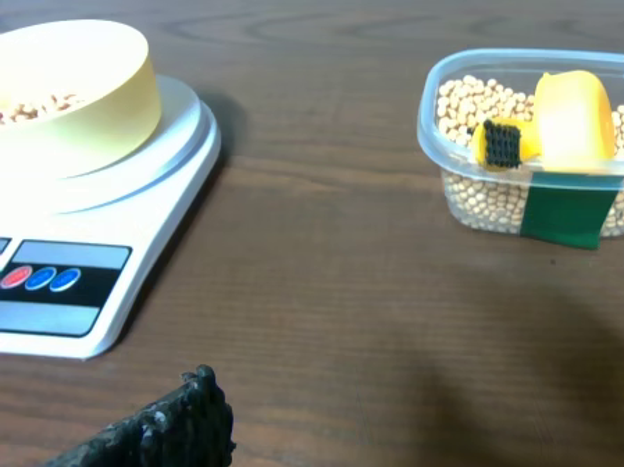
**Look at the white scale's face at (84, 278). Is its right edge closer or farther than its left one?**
closer

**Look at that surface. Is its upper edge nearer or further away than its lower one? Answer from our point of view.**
further away

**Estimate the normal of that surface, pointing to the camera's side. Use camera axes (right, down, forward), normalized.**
[-0.21, -0.59, -0.78]

